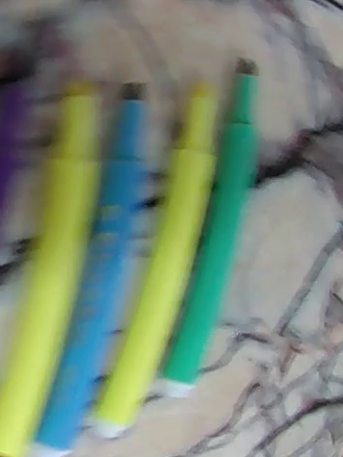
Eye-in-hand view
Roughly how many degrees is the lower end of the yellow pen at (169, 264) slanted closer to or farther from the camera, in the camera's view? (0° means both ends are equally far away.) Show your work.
Ends: lower (107, 436); upper (204, 85)
Axis, upper to lower (right, down, forward): x=-0.22, y=0.97, z=-0.14
Result: 5 degrees closer to the camera
